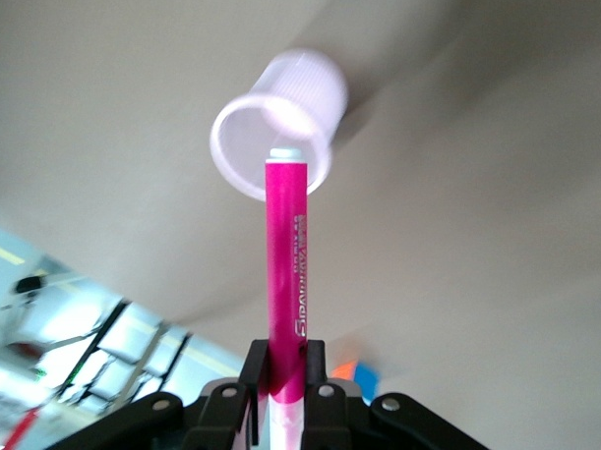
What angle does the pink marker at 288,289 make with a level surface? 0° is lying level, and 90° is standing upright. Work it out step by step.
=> Ends: lower 287,449; upper 288,148
Axis, upper to lower (right, down, forward): x=-0.01, y=0.98, z=0.19
Up: x=-0.23, y=0.70, z=-0.68
Result: 34 degrees.
